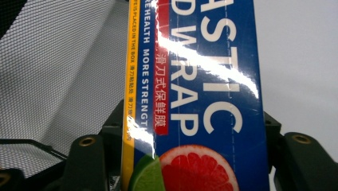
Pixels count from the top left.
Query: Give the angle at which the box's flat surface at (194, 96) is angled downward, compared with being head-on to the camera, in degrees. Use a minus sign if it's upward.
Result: -10
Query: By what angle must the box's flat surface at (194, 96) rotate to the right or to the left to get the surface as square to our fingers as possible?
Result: Turn it 10 deg right
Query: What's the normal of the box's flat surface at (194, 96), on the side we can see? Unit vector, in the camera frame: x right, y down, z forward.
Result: x=-0.15, y=-0.17, z=-0.97
